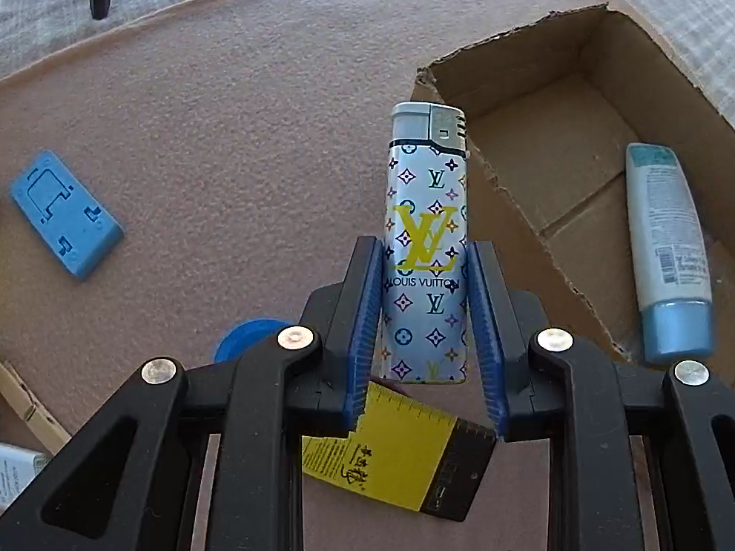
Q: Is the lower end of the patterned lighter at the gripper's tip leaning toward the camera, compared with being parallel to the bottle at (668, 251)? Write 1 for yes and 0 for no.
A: 0
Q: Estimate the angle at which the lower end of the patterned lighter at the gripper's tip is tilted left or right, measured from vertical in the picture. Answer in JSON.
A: {"direction": "left", "degrees": 1}
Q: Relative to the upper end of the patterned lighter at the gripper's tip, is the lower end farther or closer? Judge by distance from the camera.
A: closer
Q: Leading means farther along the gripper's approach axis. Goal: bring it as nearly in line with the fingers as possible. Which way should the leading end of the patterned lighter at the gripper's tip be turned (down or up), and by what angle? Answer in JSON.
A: {"turn": "down", "degrees": 46}
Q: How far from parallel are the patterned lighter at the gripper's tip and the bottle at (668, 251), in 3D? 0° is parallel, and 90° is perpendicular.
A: 14°
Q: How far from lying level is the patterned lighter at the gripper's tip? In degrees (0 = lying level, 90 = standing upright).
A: 6°
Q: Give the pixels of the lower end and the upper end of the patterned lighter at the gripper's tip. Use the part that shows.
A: (421, 382) and (428, 102)
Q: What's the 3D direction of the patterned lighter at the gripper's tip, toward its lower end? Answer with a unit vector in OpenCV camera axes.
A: (-0.07, 0.98, -0.18)
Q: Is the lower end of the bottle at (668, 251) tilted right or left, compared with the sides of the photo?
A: right
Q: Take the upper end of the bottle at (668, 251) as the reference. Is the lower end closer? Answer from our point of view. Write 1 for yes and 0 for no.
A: 1
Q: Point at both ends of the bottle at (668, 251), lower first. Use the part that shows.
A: (679, 363) and (648, 139)
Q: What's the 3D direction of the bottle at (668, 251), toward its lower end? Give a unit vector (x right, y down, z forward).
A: (-0.21, 0.90, -0.37)
